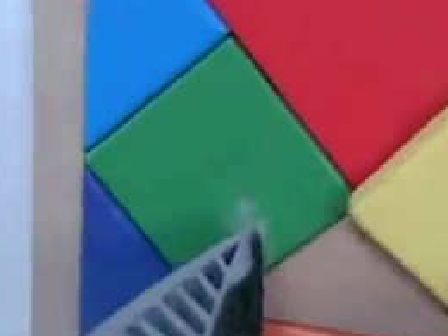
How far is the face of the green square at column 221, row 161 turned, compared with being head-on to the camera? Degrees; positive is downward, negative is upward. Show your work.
Normal (right, down, forward): x=-0.25, y=0.28, z=-0.93
Result: 16
